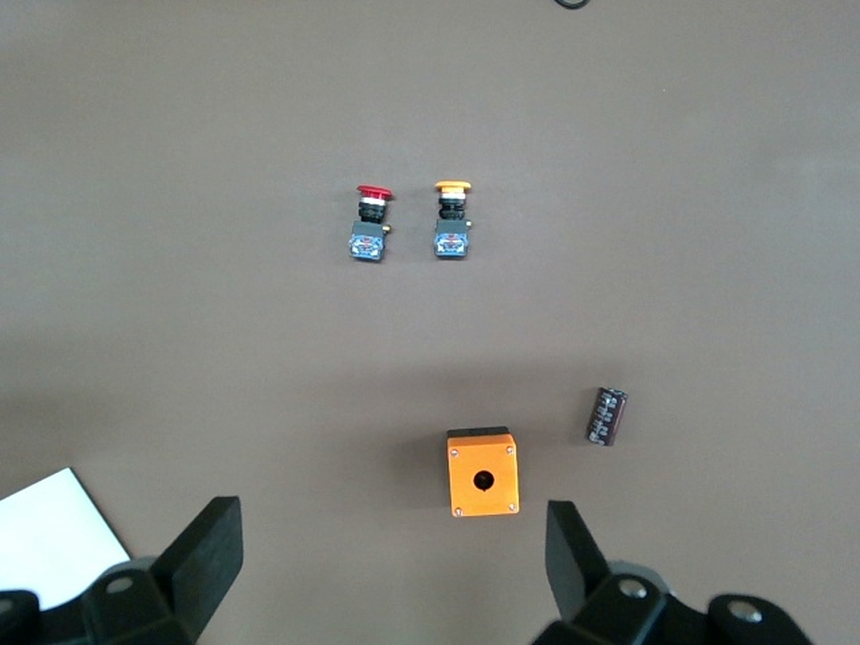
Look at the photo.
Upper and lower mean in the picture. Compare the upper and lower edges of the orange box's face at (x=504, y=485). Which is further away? The lower edge.
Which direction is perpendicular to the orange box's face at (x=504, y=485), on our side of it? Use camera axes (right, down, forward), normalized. [-0.02, 0.08, -1.00]
